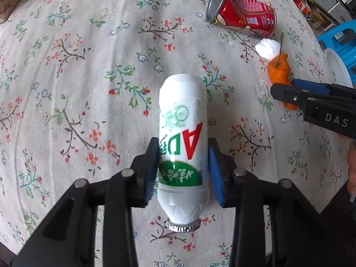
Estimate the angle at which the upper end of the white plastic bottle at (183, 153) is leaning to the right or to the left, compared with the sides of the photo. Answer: 0°
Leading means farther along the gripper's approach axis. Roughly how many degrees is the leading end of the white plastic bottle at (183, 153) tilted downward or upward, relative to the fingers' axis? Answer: Upward by 57°
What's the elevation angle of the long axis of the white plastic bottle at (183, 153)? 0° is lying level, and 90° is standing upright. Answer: 1°
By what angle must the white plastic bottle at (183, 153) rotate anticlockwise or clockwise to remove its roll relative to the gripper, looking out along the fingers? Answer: 0°
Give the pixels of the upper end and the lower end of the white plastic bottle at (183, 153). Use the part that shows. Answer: (183, 73) and (182, 231)
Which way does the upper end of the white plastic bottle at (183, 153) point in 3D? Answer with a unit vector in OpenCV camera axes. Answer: x=0.01, y=-0.99, z=0.12
